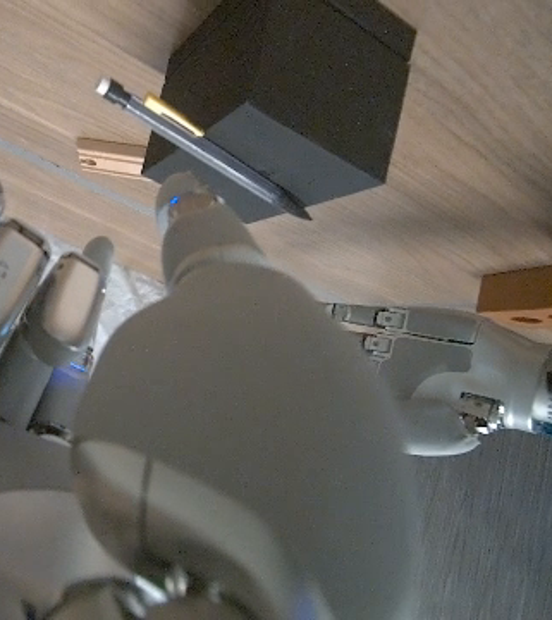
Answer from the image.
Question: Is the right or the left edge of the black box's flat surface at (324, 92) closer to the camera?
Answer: left

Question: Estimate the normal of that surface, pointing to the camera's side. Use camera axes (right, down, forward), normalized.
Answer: [0.72, -0.02, -0.70]

